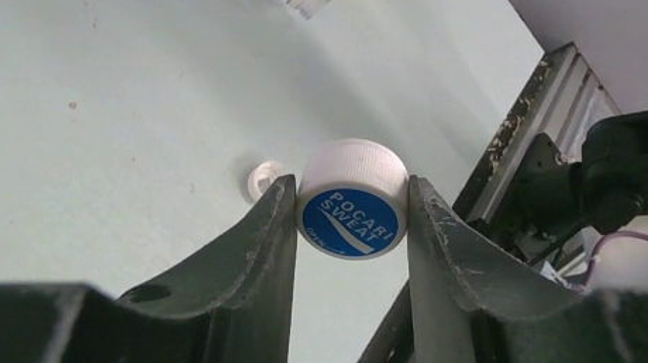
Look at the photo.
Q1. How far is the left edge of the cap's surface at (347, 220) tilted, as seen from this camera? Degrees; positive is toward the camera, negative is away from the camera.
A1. -8

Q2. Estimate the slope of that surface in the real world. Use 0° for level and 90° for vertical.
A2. 70 degrees

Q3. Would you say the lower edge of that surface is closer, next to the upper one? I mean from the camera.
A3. No

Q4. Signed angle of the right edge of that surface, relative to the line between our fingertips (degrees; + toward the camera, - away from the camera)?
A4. 5

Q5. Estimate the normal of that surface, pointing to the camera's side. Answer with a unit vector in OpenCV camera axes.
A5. (-0.14, 0.63, -0.76)

